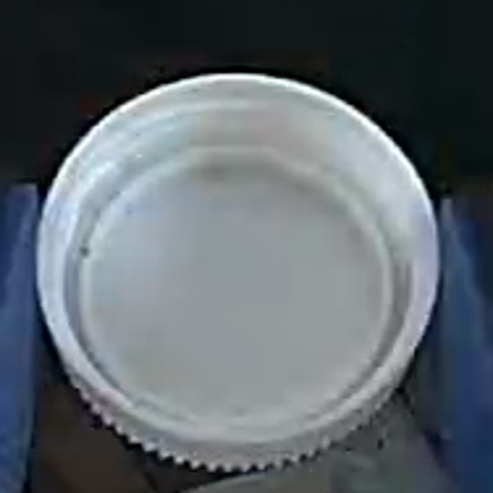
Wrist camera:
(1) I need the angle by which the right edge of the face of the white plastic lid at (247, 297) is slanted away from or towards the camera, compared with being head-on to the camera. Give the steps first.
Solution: Normal (right, down, forward): x=-0.05, y=-0.23, z=-0.97
Result: 3° towards the camera
